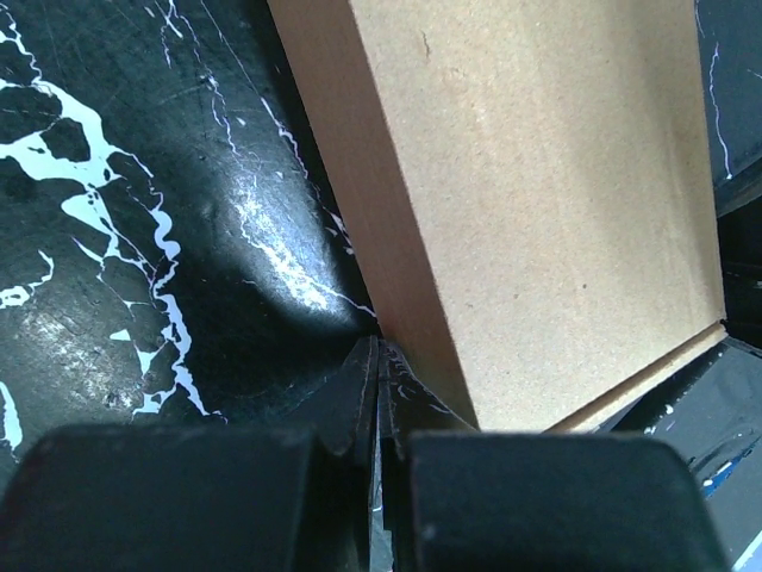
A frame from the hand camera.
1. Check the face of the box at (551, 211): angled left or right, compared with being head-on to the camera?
Right.
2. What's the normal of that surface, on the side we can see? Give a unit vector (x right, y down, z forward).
x=0.37, y=0.12, z=-0.92
